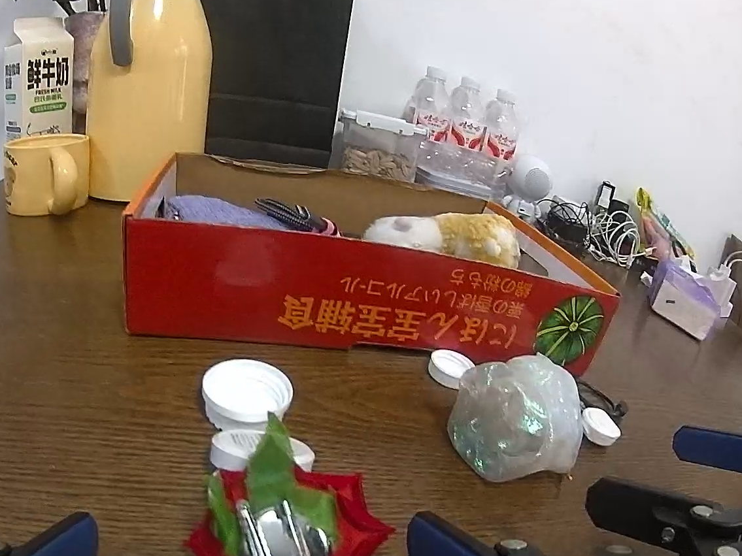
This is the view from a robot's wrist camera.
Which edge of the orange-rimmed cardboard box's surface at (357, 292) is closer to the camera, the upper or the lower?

Upper.

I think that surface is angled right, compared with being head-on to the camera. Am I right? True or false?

True.

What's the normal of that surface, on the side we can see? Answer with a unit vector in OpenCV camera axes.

[0.23, 0.45, -0.86]

